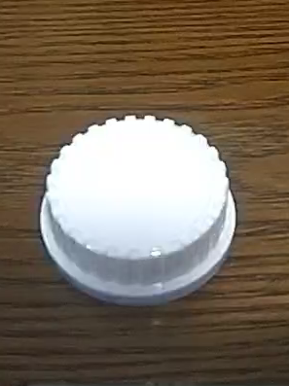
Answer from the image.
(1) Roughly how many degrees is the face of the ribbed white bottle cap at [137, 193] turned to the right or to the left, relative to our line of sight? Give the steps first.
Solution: Normal (right, down, forward): [-0.02, -0.57, -0.82]
Result: 2 deg left
